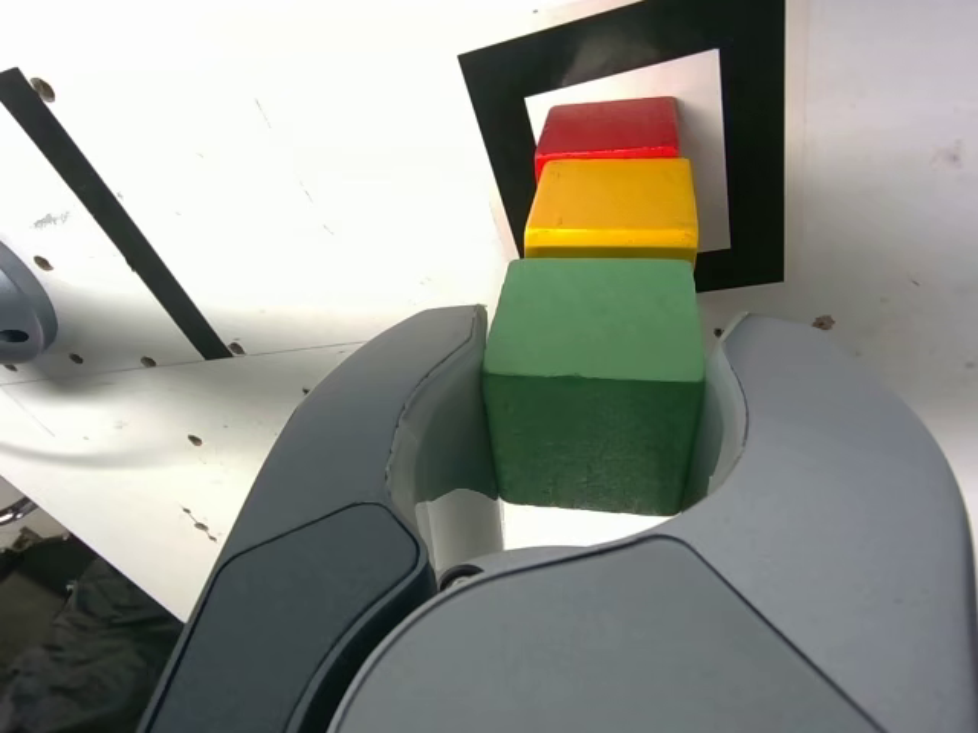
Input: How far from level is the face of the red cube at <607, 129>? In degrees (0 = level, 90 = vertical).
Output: 88°
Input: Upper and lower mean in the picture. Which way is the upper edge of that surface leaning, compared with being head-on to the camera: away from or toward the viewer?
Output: Away
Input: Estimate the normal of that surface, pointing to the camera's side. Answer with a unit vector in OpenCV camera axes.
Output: [-0.16, -0.72, -0.67]
